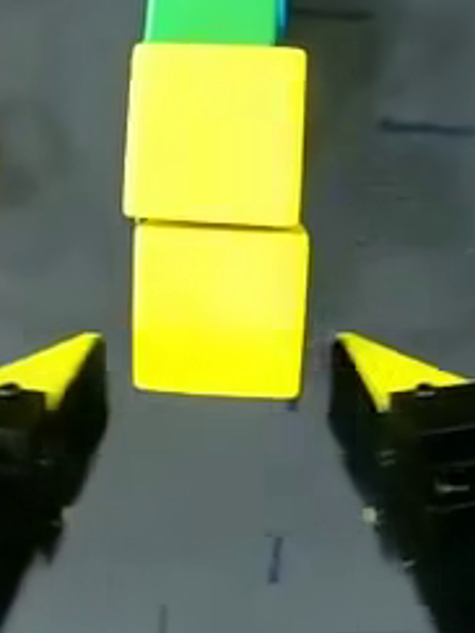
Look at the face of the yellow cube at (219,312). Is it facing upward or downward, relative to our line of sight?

Down.

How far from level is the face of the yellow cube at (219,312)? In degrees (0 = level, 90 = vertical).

1 deg.

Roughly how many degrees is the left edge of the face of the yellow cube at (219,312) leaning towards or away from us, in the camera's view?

4 deg away.

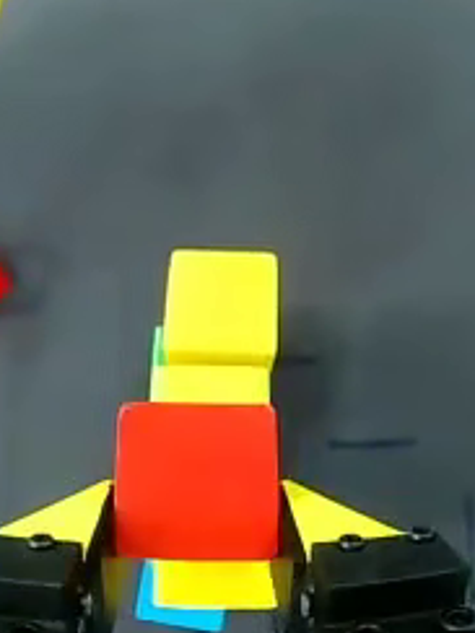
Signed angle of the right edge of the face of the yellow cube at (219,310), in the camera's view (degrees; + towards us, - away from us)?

3

